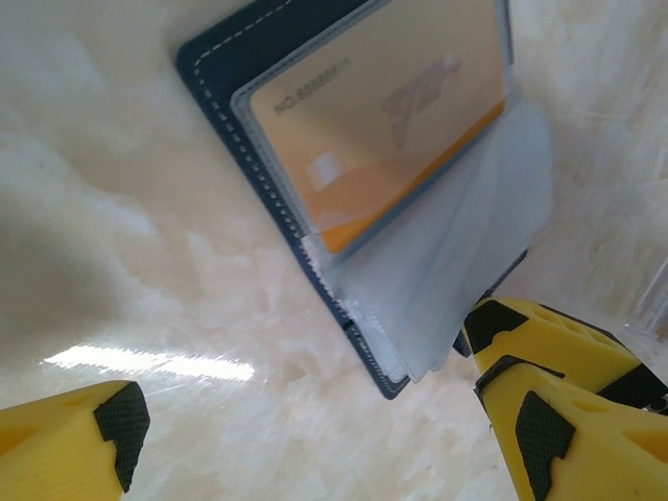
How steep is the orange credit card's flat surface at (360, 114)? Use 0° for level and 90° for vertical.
3 deg.
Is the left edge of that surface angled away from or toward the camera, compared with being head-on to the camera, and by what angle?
38 deg toward the camera.
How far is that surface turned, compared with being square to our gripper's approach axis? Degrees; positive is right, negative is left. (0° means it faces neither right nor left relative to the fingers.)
34
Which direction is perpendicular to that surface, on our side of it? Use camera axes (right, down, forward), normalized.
(0.57, 0.31, -0.76)
